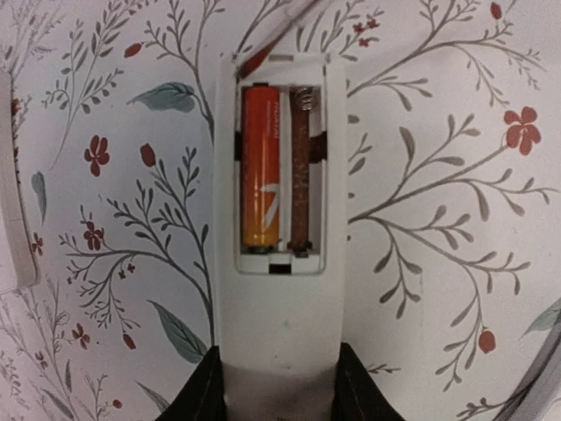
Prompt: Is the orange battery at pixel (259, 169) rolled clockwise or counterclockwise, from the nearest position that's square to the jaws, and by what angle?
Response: 0 degrees

